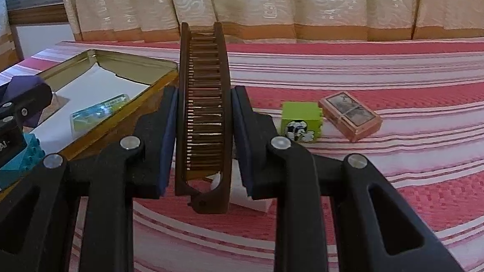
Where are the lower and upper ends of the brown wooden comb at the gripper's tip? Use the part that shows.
[203, 214] and [205, 21]

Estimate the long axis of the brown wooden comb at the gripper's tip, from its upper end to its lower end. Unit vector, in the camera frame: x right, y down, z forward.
[0.07, 0.95, -0.31]

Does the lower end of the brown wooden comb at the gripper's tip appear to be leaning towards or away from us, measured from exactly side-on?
Towards us

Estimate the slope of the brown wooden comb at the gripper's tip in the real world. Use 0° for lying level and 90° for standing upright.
31 deg

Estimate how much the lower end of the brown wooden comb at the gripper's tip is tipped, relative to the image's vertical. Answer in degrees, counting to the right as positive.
0

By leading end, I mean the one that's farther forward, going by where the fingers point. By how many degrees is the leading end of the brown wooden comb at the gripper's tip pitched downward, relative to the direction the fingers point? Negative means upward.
-32

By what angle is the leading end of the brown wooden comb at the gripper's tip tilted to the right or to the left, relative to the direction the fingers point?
1 deg to the right

